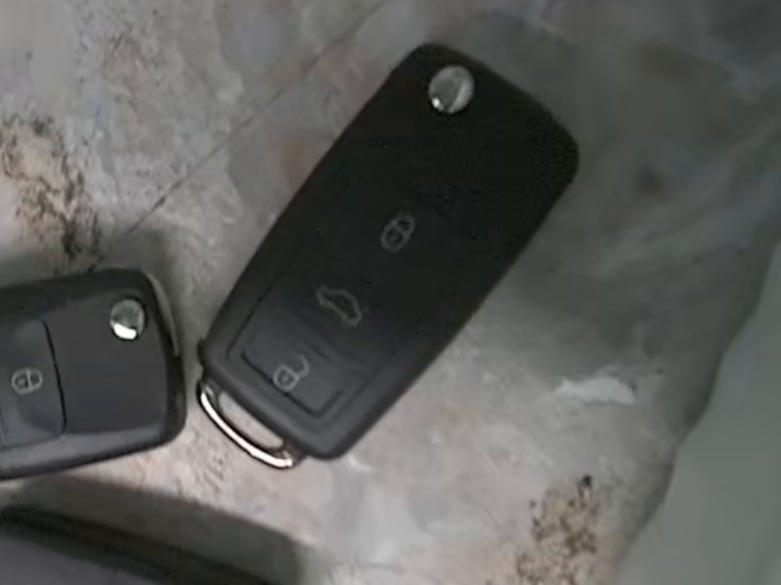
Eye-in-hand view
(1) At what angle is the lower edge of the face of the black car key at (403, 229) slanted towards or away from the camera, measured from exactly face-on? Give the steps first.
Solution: Normal (right, down, forward): [0.10, -0.01, -1.00]
Result: 4° towards.
